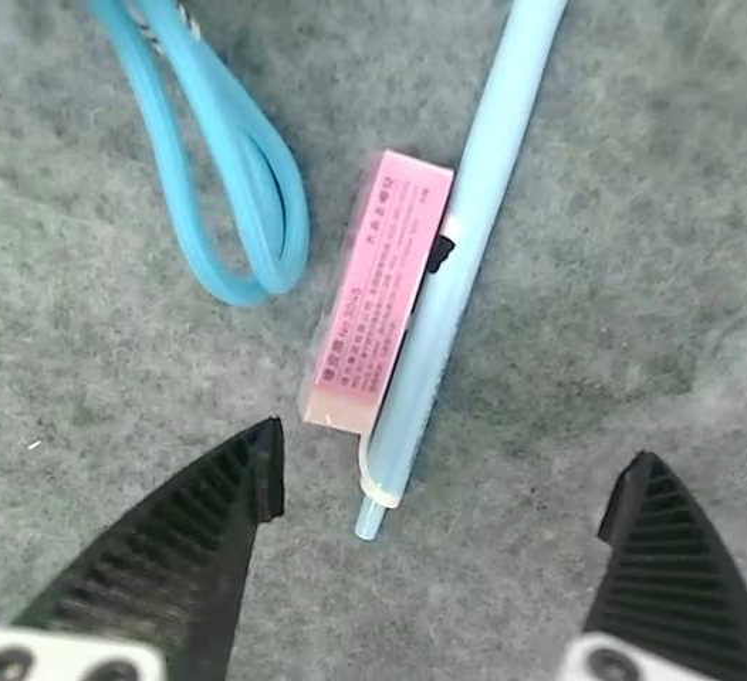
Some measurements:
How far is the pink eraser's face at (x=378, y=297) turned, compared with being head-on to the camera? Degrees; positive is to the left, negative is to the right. -10
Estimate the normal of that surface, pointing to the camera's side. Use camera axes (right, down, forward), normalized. x=0.17, y=0.17, z=-0.97
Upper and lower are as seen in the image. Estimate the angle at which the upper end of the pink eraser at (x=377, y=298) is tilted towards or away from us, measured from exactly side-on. Towards by 3°.
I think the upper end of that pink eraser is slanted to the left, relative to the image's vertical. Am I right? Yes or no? No.
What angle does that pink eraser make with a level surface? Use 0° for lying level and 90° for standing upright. 1°.
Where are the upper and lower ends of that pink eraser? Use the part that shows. (x=418, y=158) and (x=337, y=432)
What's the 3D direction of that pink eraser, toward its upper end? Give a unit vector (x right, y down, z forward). x=0.28, y=-0.95, z=-0.12
